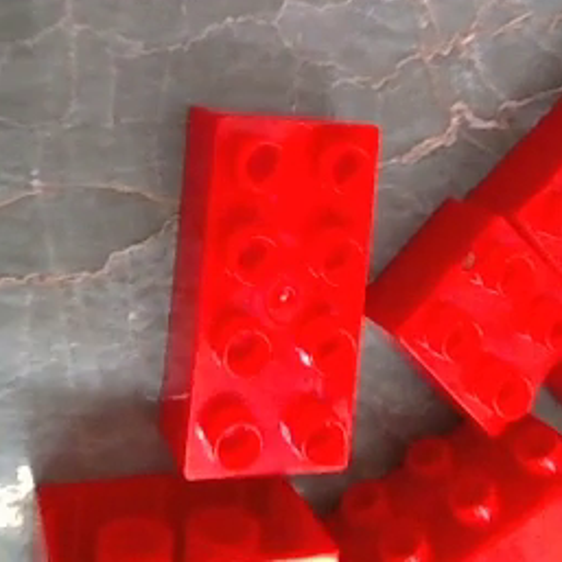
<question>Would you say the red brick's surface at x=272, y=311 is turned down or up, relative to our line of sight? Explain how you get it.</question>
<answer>Normal (right, down, forward): (0.33, 0.26, -0.91)
Result: Down</answer>
